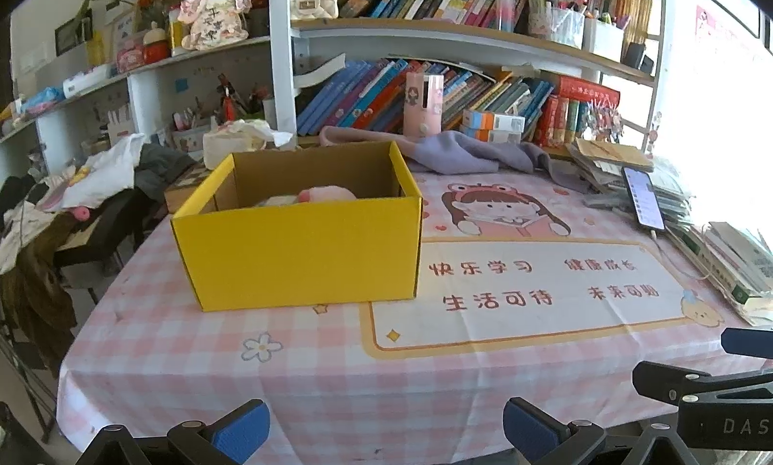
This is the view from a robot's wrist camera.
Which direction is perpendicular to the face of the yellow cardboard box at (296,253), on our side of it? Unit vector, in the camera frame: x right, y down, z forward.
x=0.11, y=0.48, z=-0.87
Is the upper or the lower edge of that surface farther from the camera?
lower
